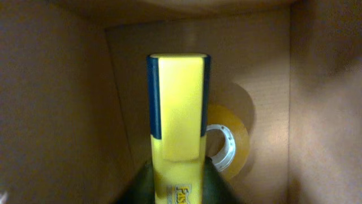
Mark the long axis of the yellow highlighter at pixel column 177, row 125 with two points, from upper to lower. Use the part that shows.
column 177, row 53 and column 178, row 203

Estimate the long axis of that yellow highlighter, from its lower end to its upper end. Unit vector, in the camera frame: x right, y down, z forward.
[0.00, -0.95, -0.31]

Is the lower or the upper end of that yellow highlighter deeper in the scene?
Lower

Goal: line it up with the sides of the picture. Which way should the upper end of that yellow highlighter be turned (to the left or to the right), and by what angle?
0°

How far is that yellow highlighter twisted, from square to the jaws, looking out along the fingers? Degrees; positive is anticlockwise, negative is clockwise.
0

